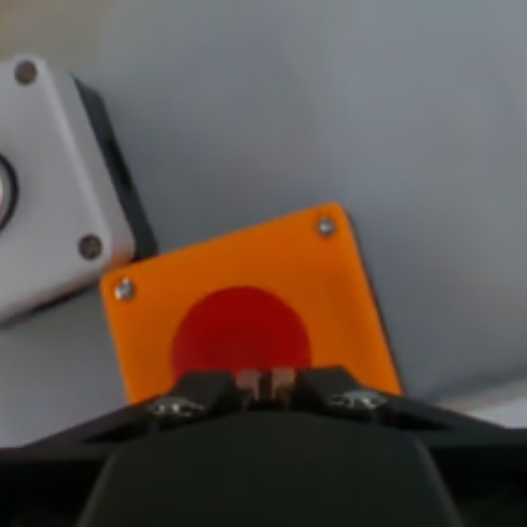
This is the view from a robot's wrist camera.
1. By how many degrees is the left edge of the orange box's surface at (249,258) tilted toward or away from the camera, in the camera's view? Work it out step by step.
Normal (right, down, forward): x=-0.13, y=-0.03, z=-0.99
Result: 8 deg away from the camera
